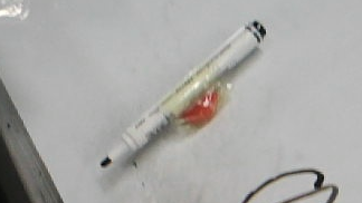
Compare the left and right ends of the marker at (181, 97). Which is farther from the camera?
Right.
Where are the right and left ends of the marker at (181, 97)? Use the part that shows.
(262, 25) and (103, 167)
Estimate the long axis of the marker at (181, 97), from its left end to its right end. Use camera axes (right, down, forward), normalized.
x=0.74, y=-0.66, z=0.17
